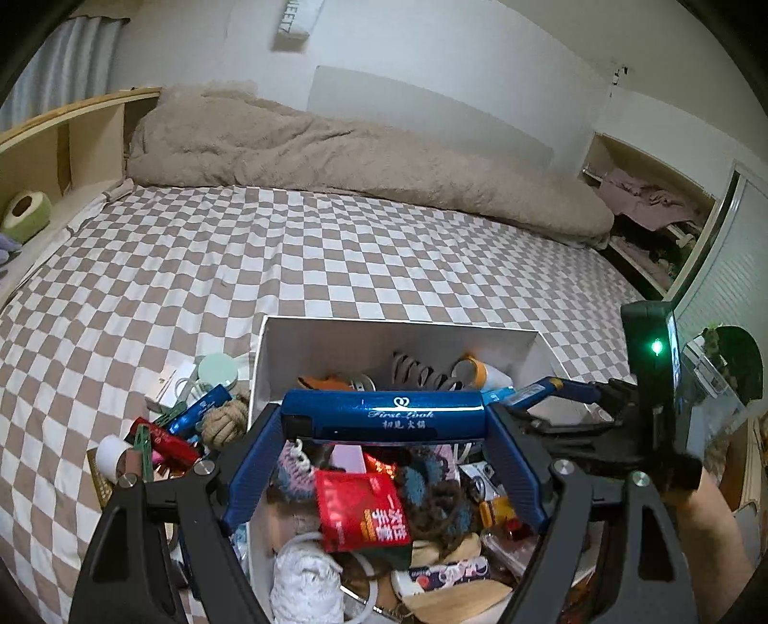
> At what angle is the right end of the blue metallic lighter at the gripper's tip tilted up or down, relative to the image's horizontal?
1° down.
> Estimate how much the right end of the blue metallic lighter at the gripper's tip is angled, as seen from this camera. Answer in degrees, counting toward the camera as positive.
2
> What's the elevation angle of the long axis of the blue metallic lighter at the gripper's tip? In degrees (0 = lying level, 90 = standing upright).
14°.
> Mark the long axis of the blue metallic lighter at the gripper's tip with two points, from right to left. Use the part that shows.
(485, 417) and (280, 413)
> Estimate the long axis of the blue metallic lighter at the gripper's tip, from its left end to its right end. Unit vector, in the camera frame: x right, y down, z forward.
(1.00, 0.01, -0.03)
